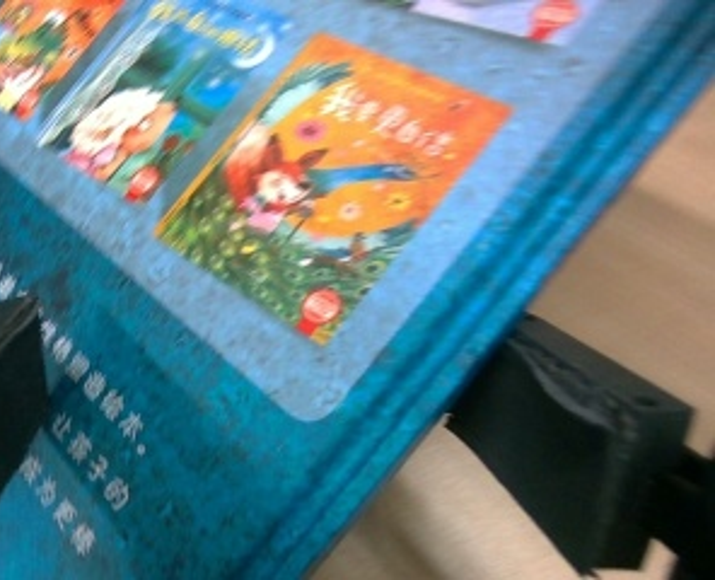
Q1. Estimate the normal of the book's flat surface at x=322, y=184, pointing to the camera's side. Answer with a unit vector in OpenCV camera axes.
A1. (-0.11, -0.27, -0.96)

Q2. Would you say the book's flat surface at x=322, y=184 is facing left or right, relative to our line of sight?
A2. left

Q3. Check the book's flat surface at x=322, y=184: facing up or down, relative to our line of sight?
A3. up

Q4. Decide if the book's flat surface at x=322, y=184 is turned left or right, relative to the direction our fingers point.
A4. left

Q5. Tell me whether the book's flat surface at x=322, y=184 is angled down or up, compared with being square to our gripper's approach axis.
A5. up

